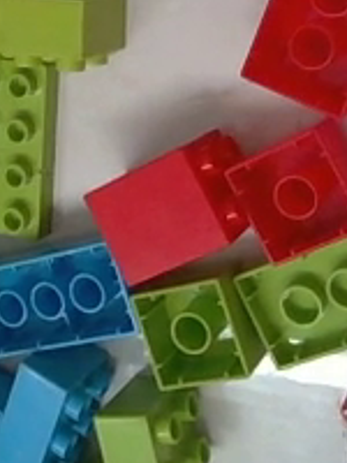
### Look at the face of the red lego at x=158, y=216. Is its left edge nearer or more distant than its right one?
More distant.

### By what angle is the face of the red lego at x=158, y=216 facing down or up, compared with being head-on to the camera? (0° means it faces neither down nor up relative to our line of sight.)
Down by 17°.

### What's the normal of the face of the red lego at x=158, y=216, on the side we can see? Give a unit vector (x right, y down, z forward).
[-0.39, 0.28, -0.88]

